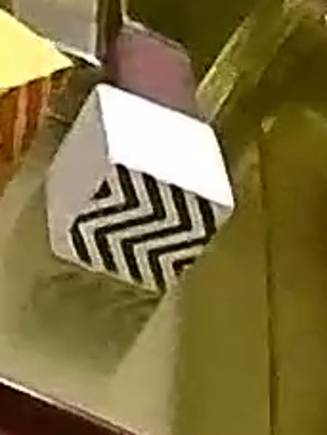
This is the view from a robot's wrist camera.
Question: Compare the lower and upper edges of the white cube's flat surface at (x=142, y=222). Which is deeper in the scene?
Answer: The lower edge

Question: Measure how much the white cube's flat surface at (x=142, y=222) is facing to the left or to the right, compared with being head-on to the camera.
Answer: 2° to the right

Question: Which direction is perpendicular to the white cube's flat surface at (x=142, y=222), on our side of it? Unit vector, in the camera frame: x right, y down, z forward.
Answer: (0.03, 0.67, -0.75)

